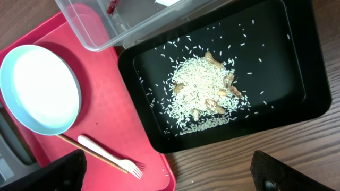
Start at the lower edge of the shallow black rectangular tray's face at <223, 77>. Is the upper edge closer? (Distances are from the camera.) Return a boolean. True
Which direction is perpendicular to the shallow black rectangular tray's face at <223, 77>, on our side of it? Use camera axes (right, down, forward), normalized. x=-0.19, y=0.25, z=-0.95
